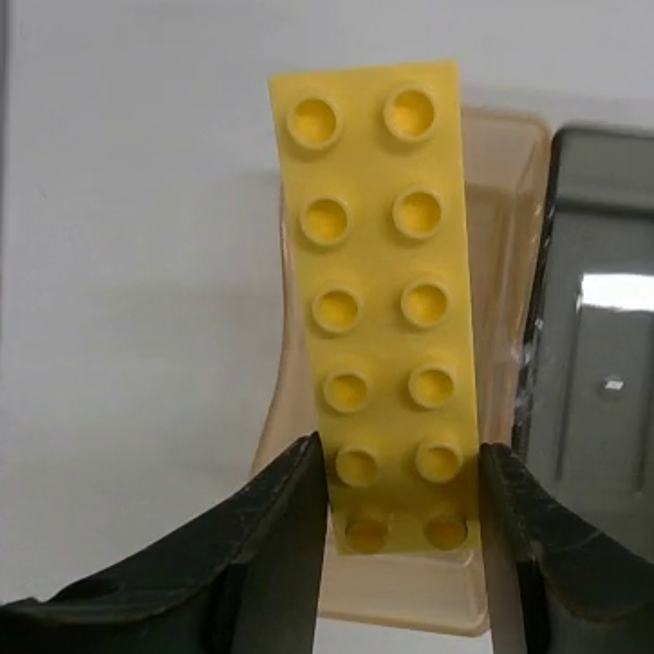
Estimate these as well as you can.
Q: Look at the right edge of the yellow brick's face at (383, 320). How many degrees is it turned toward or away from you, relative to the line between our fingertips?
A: 0°
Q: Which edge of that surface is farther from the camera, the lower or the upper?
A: The lower edge
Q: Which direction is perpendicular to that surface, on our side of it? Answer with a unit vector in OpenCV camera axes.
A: x=-0.15, y=0.27, z=-0.95
